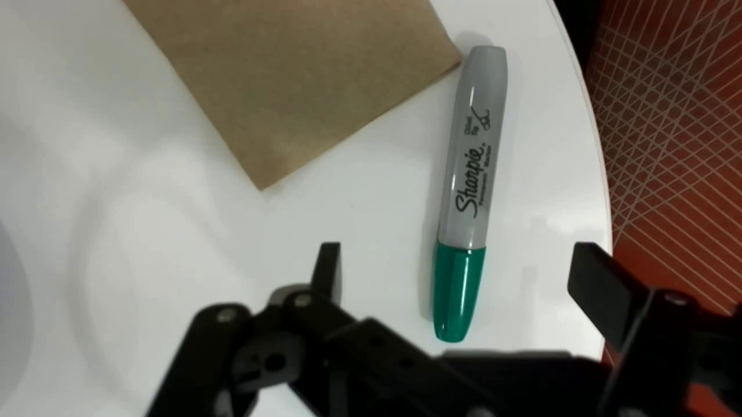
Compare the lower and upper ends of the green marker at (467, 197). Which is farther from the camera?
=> Lower
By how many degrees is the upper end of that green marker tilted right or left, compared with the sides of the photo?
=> Right by 7 deg
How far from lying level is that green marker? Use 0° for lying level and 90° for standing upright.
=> 3 deg
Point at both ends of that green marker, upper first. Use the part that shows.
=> (487, 45) and (448, 342)
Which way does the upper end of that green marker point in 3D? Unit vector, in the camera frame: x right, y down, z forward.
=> x=0.07, y=-0.96, z=-0.25
